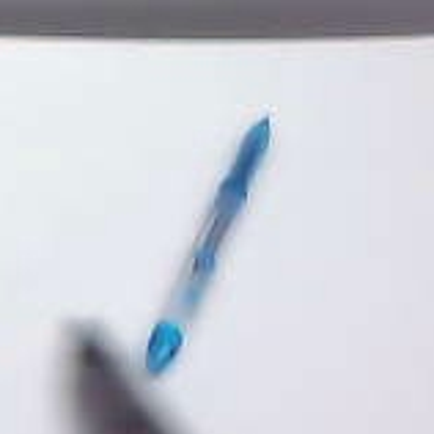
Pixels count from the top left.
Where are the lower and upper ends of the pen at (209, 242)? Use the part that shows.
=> (151, 372) and (266, 117)
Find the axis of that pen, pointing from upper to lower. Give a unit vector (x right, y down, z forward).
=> x=-0.30, y=0.62, z=-0.73
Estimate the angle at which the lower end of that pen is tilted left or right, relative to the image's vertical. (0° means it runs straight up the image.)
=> Left by 24 degrees
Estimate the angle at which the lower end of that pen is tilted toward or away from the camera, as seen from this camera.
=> Toward by 46 degrees
